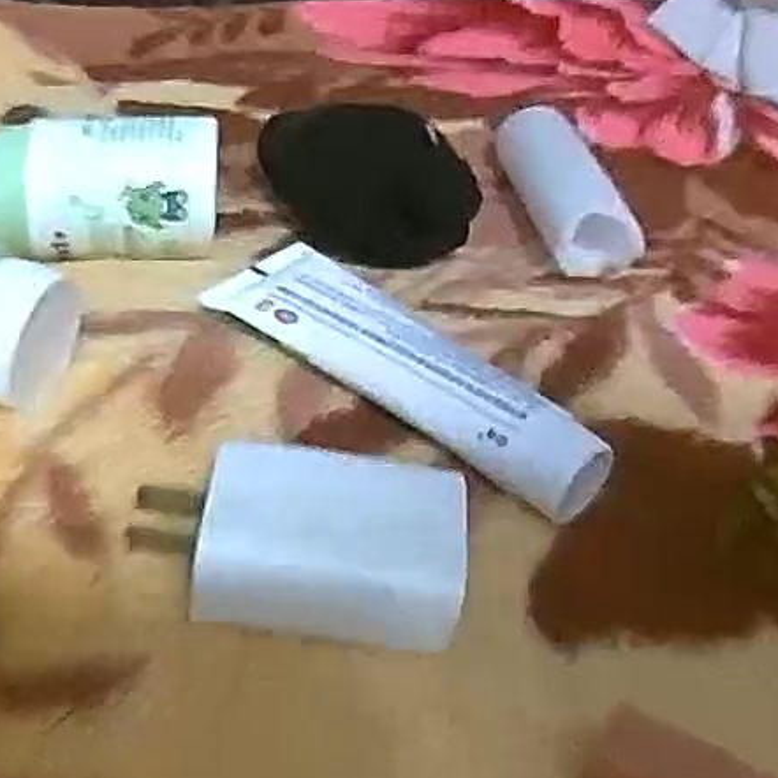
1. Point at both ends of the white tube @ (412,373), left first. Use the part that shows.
(223,257) and (595,498)
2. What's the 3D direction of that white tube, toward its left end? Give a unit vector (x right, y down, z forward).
(-0.71, -0.48, 0.52)
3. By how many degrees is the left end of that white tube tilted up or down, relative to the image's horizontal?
33 deg up.
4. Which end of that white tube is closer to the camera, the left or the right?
Right.
